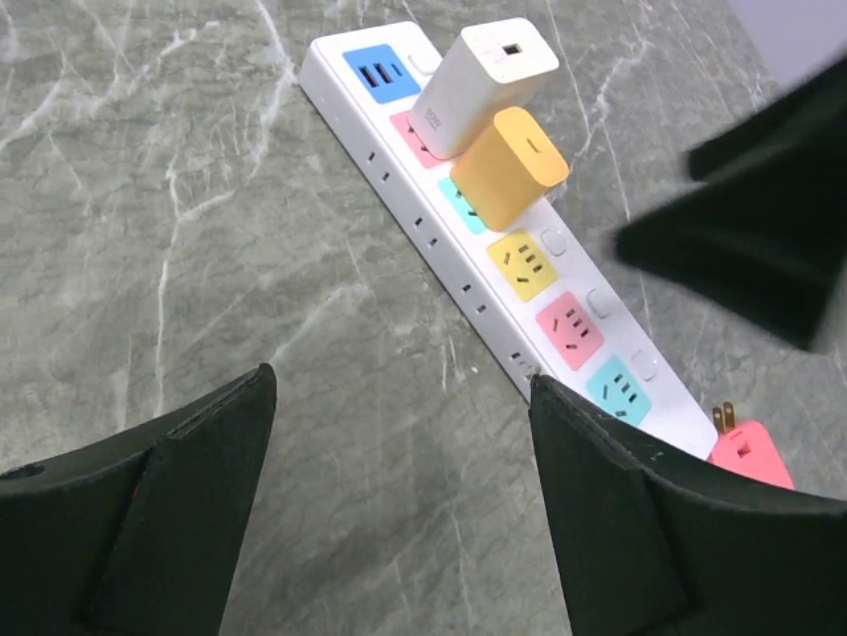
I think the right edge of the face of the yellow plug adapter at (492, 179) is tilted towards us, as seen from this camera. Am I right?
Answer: yep
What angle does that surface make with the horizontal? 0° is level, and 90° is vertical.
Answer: 89 degrees
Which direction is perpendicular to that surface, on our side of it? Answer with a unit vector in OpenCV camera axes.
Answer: [-0.67, 0.46, -0.58]
